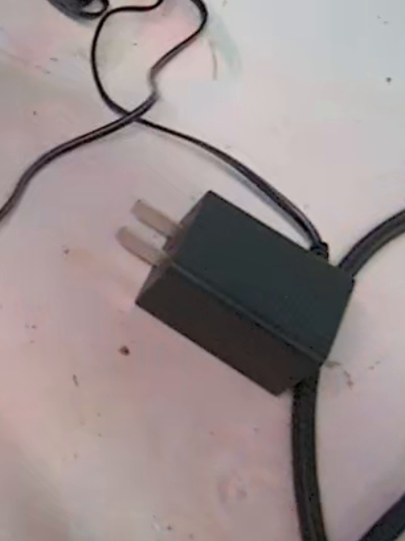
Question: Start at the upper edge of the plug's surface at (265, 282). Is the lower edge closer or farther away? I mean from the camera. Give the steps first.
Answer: Normal (right, down, forward): (0.46, -0.48, -0.75)
Result: closer

